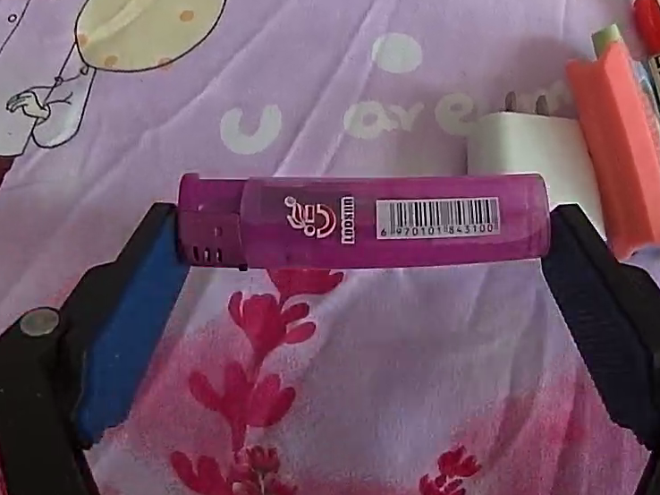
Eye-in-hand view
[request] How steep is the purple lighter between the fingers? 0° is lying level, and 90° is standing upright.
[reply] 3°.
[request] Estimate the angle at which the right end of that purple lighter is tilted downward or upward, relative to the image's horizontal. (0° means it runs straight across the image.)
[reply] Upward by 1°.
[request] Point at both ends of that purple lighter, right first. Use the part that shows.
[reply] (549, 216) and (177, 222)
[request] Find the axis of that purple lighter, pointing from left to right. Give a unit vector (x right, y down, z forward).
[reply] x=1.00, y=-0.01, z=-0.02
